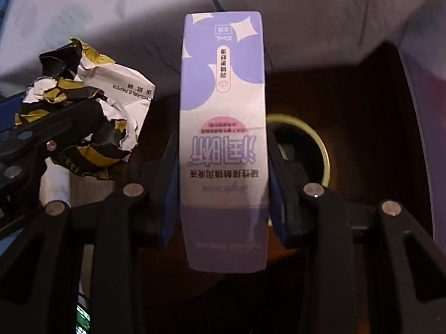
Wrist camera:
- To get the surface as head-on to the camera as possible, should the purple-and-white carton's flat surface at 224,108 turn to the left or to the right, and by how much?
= turn it 7° to the right
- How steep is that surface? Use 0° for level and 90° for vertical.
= 10°
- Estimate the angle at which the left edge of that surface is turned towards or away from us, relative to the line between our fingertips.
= 7° away from us
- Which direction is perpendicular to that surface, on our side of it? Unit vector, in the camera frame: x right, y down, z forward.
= (-0.11, -0.02, -0.99)
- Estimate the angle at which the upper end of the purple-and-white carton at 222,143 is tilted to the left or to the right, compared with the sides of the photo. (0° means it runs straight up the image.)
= 1° to the right
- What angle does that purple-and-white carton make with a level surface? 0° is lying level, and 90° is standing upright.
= 2°
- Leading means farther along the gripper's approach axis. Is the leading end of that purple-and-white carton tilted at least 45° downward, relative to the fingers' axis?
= nope
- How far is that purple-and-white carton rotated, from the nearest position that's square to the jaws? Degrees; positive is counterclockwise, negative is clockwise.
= -1
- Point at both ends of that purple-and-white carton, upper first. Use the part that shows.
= 224,12 and 221,273
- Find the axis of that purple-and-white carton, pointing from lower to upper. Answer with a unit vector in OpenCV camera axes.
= (0.01, -1.00, -0.03)
